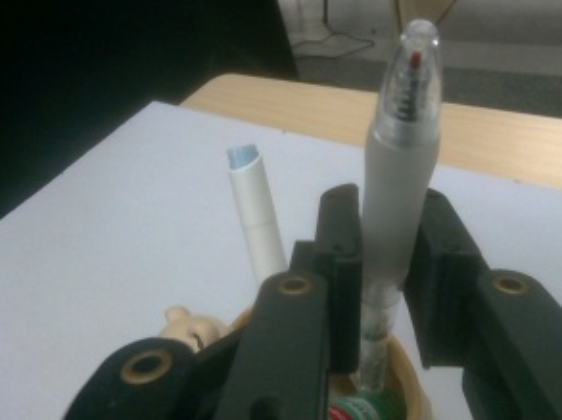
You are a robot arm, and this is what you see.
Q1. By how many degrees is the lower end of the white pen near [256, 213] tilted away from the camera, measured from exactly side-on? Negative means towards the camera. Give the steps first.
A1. Ends: lower [272, 281]; upper [240, 145]
Axis, upper to lower (right, down, forward): [0.22, 0.97, 0.14]
Result: 8

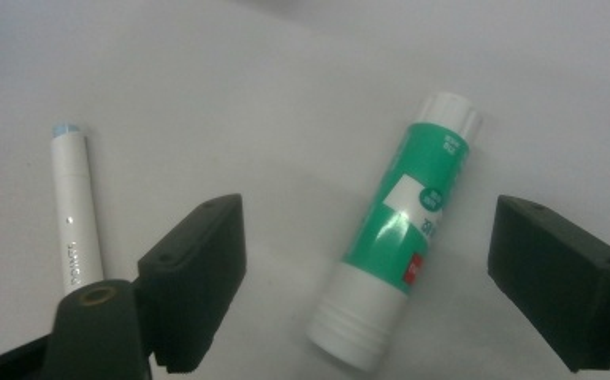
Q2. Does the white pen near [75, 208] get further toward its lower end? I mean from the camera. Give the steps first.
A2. Ends: lower [85, 289]; upper [66, 125]
Axis, upper to lower (right, down, forward): [0.32, 0.88, -0.35]
Result: Nope.

